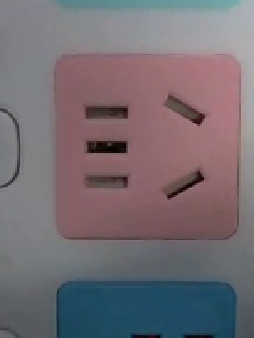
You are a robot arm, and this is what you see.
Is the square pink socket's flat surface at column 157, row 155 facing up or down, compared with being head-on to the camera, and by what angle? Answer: 3° down
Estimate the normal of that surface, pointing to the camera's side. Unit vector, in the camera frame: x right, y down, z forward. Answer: (-0.01, 0.08, -1.00)
